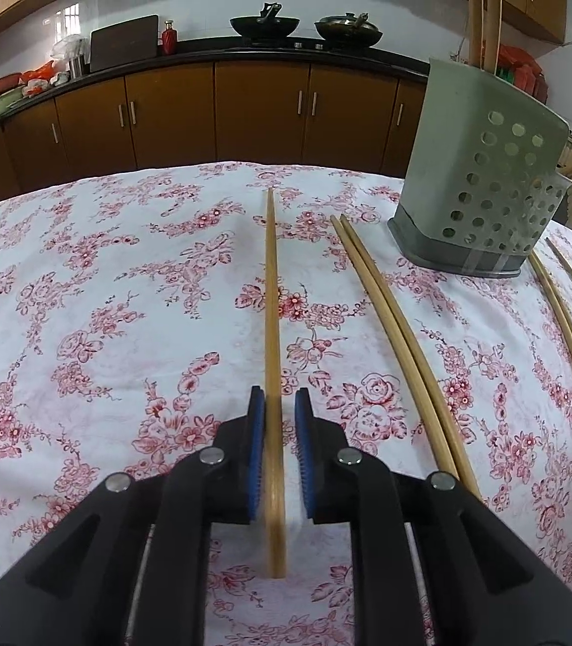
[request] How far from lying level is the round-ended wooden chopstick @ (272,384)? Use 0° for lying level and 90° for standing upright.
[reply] 2 degrees
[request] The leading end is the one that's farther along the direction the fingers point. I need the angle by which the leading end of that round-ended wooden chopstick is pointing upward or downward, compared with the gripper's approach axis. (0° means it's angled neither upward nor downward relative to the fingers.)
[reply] Up by 35 degrees
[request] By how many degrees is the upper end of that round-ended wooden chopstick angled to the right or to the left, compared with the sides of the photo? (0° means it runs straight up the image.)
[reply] Left by 1 degree
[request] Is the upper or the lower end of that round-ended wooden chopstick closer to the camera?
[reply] Lower
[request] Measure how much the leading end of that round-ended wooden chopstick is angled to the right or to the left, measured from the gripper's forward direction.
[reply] Left by 1 degree
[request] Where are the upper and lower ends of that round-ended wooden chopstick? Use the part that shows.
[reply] (270,188) and (276,578)
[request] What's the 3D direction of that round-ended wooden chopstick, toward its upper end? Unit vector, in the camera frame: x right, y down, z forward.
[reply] [-0.04, -0.76, 0.65]
